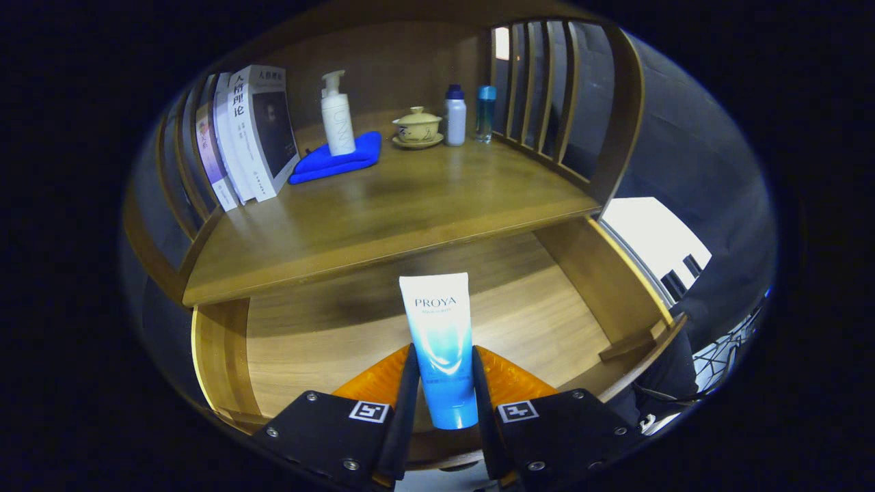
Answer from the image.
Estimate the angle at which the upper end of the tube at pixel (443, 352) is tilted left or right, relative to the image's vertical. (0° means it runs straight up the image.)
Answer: left by 9°
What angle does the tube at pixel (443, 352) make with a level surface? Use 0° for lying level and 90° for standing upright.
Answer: 25°
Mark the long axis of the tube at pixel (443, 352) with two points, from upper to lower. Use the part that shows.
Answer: (431, 273) and (456, 429)
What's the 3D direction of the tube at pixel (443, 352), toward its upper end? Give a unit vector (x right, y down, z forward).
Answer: (-0.12, -0.97, 0.22)
